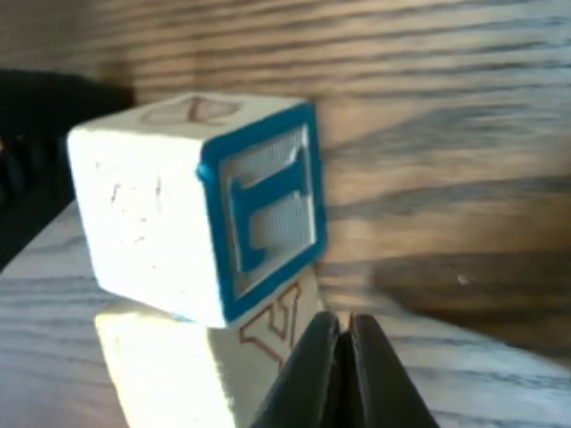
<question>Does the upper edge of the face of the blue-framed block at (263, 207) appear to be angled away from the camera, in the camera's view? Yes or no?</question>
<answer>no</answer>
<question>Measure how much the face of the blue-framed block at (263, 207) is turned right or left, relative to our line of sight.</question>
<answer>right by 47 degrees</answer>
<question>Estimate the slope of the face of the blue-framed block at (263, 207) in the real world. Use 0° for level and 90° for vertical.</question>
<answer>84 degrees</answer>
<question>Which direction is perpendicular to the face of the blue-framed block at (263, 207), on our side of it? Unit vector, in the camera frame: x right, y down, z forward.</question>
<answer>(0.74, 0.22, -0.63)</answer>
